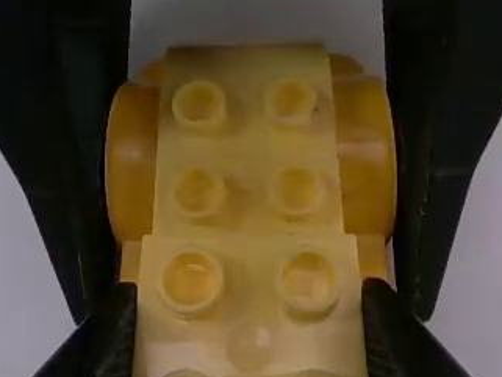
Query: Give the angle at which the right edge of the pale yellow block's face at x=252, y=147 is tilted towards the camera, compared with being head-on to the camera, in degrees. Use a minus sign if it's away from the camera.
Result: -1
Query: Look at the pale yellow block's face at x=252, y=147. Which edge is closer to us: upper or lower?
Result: lower
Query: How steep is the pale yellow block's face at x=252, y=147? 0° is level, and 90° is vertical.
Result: 3°
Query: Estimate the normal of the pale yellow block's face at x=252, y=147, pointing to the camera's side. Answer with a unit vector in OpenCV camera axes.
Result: x=0.01, y=-0.39, z=-0.92
